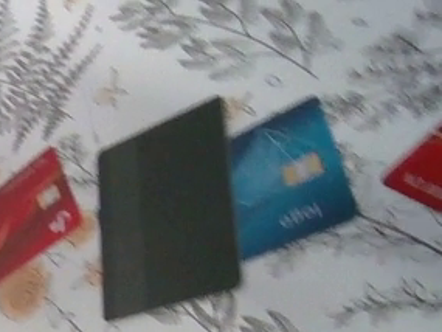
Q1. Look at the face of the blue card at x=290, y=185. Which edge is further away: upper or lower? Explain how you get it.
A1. Normal (right, down, forward): x=-0.42, y=-0.44, z=-0.80
Result: upper

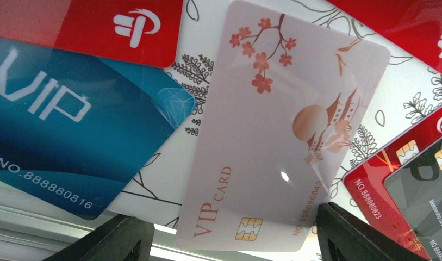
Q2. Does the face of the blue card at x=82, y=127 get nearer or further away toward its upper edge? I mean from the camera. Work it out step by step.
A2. Normal (right, down, forward): x=0.15, y=0.38, z=-0.91
Result: nearer

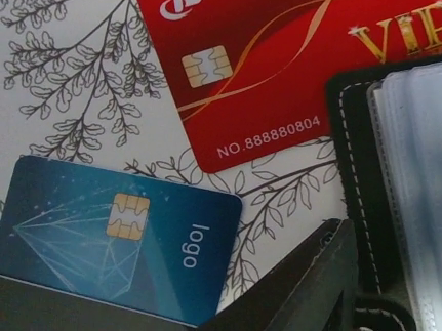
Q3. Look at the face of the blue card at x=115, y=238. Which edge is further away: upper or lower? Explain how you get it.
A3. Normal (right, down, forward): x=-0.29, y=0.20, z=-0.94
Result: lower

